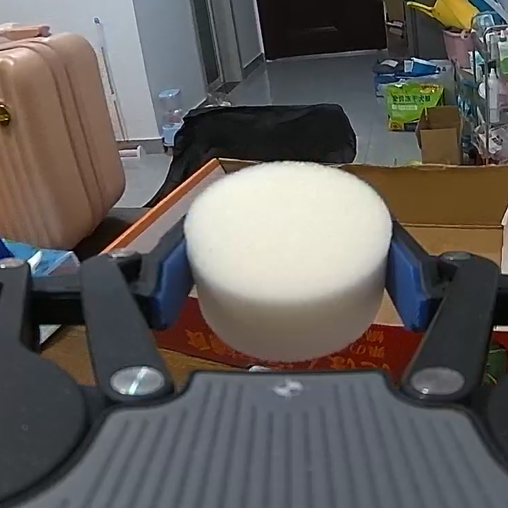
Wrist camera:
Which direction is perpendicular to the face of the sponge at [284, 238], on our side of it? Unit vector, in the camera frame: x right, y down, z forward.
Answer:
[-0.05, -0.67, -0.74]
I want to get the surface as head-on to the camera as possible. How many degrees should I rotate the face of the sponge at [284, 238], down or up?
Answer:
turn it down by 44 degrees
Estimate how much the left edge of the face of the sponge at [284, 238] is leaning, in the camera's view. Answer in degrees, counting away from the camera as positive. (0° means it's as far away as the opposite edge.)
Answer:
1
